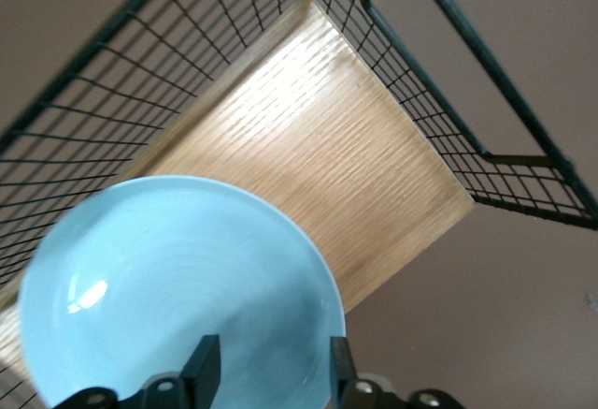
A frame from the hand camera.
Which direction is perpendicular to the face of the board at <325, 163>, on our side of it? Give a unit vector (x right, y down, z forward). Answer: x=0.00, y=0.14, z=-0.99
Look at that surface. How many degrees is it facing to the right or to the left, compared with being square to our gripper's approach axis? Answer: 0°
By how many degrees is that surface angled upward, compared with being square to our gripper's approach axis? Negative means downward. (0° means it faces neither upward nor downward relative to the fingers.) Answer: -5
